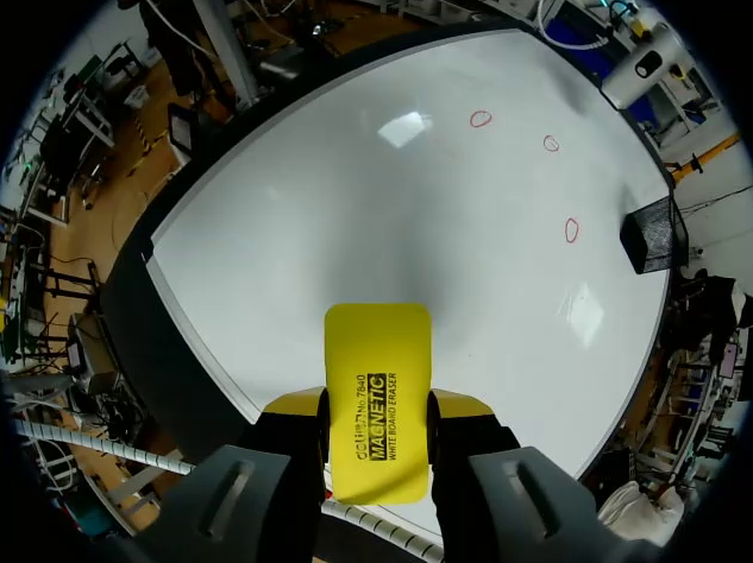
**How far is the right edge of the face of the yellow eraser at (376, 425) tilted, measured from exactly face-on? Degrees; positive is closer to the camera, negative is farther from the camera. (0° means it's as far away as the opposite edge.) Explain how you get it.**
Normal (right, down, forward): (0.03, -0.18, -0.98)
Result: -2

